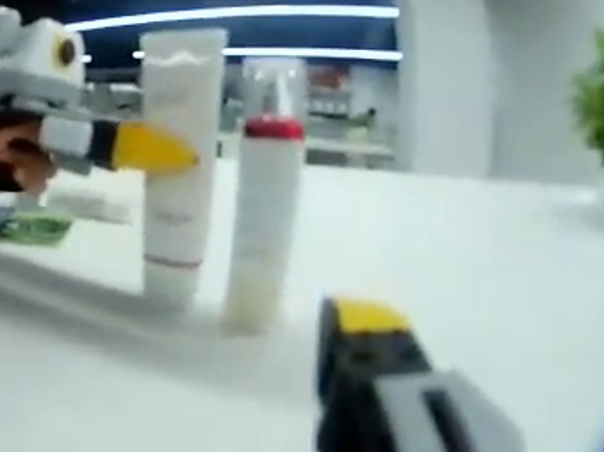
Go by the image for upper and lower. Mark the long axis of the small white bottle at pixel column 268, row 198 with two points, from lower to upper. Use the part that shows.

column 244, row 334 and column 277, row 60

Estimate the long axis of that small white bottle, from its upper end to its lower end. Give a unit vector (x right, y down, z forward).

(-0.13, 0.97, 0.21)

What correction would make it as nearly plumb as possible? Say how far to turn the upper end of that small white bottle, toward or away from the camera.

turn it 2° toward the camera

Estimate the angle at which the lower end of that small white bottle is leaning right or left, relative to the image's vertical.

7° left

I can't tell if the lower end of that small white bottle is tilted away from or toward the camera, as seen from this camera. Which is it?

away from the camera

